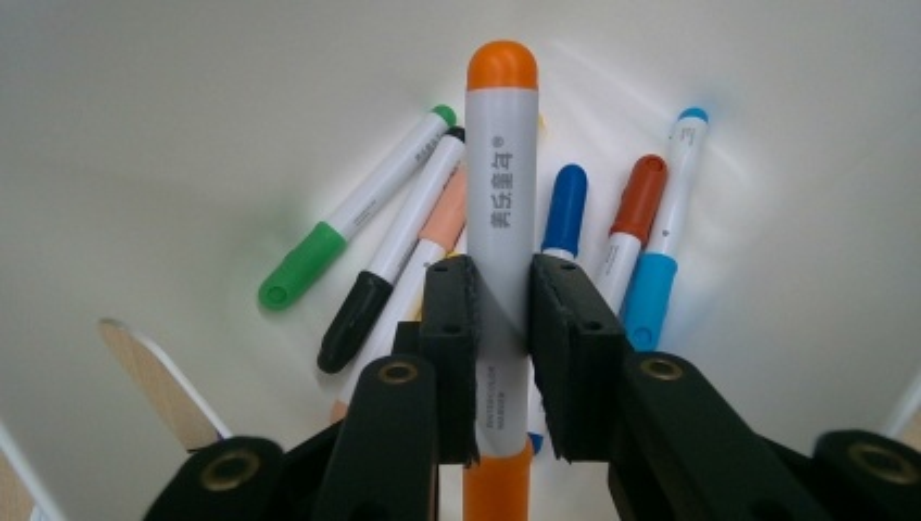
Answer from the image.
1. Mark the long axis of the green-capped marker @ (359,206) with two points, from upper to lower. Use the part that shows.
(452,110) and (264,305)
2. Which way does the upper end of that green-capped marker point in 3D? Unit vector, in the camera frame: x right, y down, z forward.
x=0.62, y=-0.73, z=0.28
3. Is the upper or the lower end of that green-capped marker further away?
the upper end
